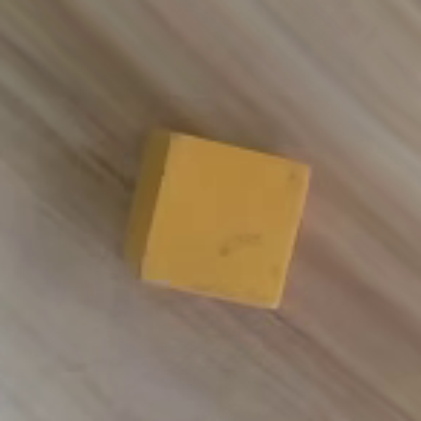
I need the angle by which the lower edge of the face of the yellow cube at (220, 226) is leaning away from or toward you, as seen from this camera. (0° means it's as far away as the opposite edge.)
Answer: Away by 6°
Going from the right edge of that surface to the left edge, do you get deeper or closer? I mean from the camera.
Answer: Closer
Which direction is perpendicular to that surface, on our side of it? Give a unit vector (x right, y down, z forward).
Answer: x=0.21, y=0.09, z=-0.97
